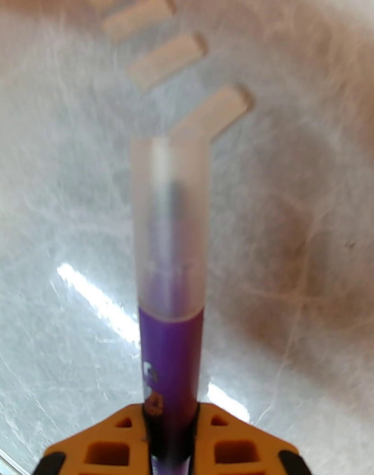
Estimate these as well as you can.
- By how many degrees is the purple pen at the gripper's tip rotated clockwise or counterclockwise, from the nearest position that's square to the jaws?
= CCW by 1°
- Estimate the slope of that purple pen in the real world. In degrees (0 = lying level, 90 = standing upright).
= 7°
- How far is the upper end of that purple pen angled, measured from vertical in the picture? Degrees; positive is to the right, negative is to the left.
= -1
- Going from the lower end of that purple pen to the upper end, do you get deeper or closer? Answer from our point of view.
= Closer
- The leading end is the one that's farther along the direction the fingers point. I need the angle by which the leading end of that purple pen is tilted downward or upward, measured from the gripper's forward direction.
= Up by 75°
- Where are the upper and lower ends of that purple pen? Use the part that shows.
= (x=168, y=137) and (x=173, y=473)
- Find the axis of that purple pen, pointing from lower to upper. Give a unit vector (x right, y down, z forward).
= [-0.01, -0.99, -0.15]
